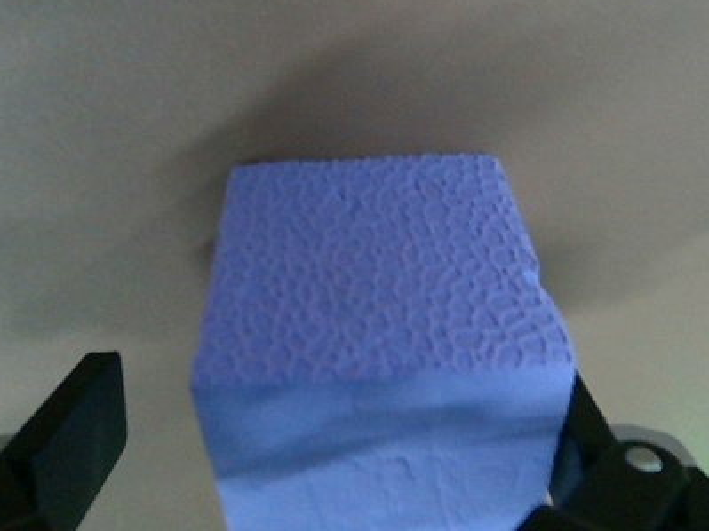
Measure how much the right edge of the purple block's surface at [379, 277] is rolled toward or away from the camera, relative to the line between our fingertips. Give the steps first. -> Normal (right, down, forward): [-0.02, -0.70, -0.72]
Line between the fingertips: [1.00, -0.01, -0.02]
Result: 0°
